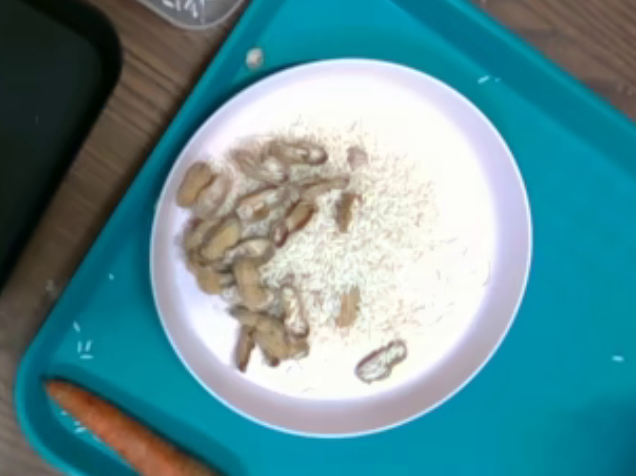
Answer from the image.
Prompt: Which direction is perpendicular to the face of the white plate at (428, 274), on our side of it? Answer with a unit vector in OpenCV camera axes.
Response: x=0.26, y=0.13, z=-0.96

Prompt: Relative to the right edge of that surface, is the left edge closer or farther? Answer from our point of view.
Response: closer

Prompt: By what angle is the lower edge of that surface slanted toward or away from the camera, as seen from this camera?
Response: 12° away from the camera

